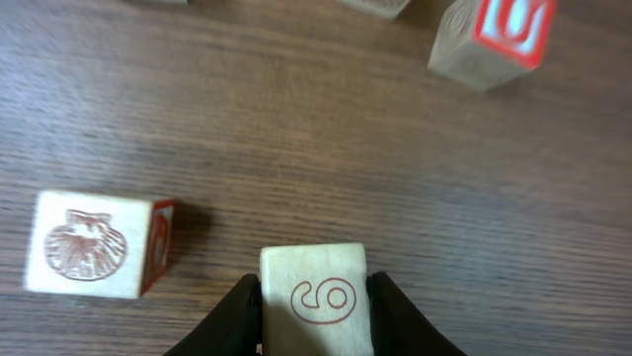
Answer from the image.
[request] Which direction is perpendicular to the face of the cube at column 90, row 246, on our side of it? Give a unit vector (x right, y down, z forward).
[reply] x=0.15, y=-0.01, z=-0.99
